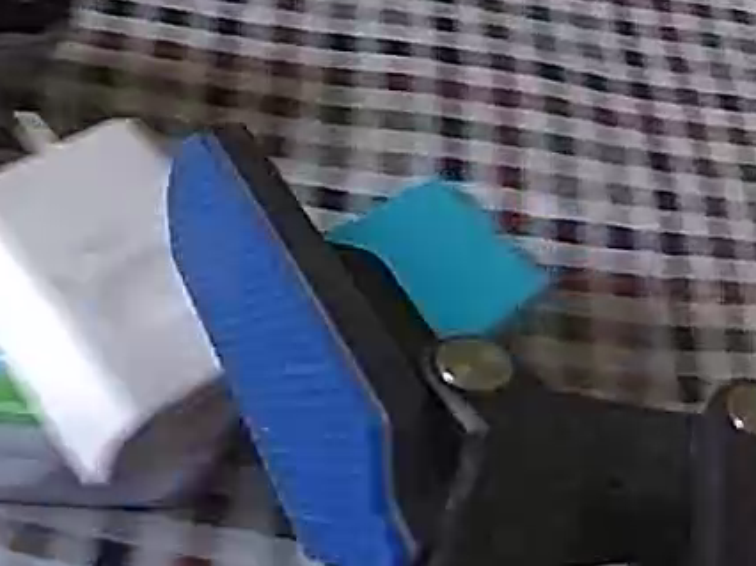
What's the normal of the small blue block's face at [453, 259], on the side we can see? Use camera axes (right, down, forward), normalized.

(0.29, -0.59, -0.75)

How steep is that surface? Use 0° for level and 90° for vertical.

2 degrees

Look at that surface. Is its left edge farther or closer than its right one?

Closer

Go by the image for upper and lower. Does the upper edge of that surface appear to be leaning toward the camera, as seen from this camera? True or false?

False

